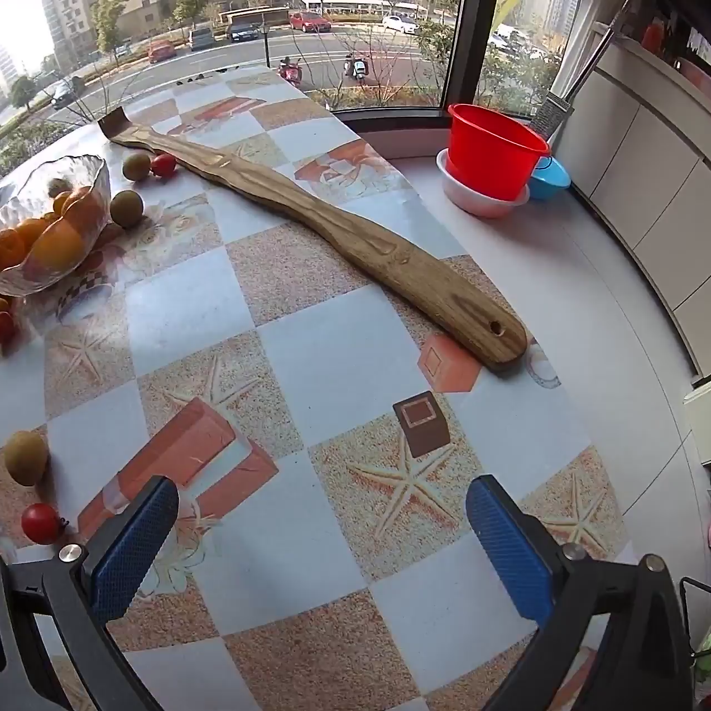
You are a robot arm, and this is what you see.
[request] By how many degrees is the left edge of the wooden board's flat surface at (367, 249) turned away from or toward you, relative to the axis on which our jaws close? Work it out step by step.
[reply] Normal (right, down, forward): (0.07, -0.44, -0.90)
Line between the fingertips: (0.99, 0.01, 0.10)
Result: Away from me by 2°.
